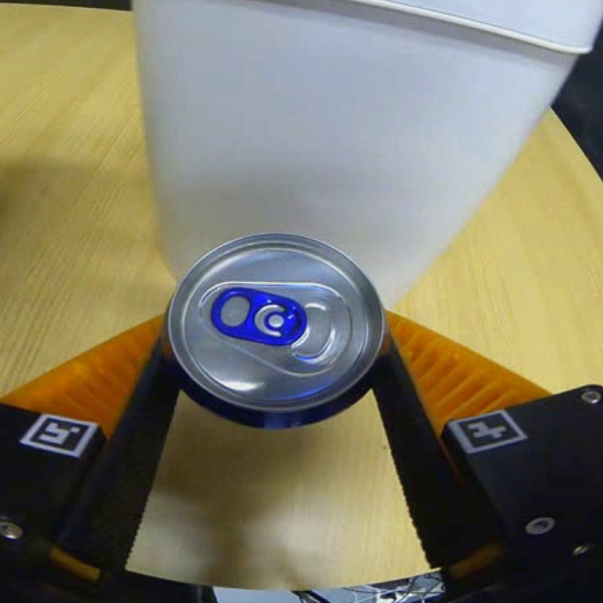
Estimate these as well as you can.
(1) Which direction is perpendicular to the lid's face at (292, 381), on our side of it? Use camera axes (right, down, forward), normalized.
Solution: x=0.09, y=-0.21, z=-0.97
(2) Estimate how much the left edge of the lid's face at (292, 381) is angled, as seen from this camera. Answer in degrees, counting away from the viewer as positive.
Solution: -4
